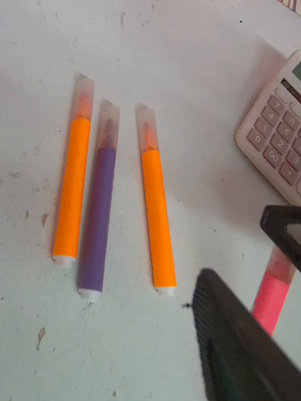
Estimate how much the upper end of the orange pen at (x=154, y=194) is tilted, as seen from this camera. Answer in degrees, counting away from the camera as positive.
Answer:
15
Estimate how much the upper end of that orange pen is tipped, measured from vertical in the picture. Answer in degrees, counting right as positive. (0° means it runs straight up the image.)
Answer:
-7
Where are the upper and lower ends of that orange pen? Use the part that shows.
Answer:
(x=144, y=106) and (x=166, y=295)
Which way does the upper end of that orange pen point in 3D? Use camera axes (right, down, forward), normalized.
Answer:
(-0.10, -0.97, 0.23)
